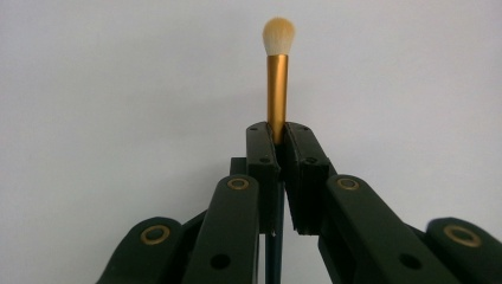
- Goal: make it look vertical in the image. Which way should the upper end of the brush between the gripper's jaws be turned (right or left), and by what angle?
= turn it left by 1°
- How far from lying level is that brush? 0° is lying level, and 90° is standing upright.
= 10°
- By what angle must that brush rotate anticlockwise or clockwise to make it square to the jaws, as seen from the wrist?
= turn it anticlockwise by 1°
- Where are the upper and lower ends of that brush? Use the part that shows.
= (278, 18) and (275, 144)
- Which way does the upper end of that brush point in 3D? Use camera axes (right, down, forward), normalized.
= x=0.01, y=-0.99, z=-0.10
